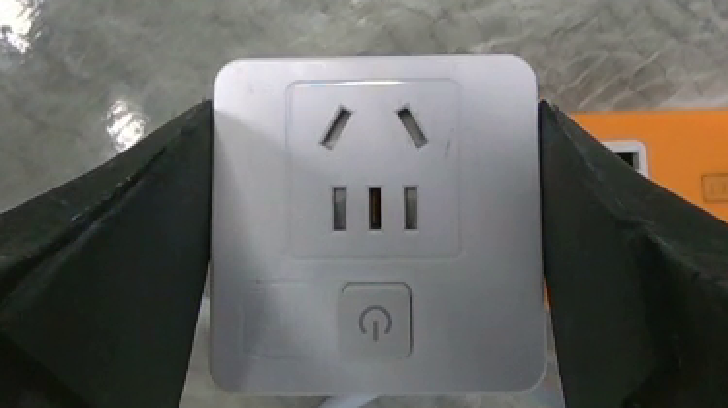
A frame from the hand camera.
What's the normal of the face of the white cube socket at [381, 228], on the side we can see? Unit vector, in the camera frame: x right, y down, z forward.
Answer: (-0.04, 0.12, -0.99)
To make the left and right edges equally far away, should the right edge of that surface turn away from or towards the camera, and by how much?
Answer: turn it away from the camera by 1 deg
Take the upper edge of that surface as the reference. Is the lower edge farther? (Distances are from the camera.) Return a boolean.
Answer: true
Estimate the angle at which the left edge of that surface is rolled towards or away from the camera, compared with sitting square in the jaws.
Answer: towards by 1 deg
